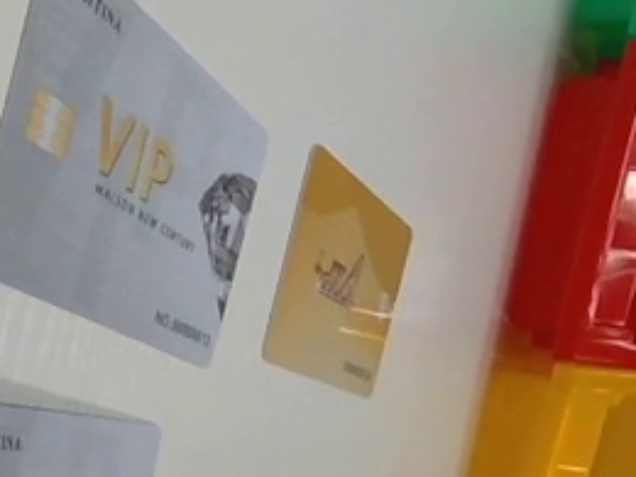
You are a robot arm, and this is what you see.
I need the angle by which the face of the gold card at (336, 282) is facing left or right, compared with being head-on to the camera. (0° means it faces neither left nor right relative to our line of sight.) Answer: 68° right
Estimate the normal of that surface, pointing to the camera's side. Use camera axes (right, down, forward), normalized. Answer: (0.91, 0.11, -0.39)
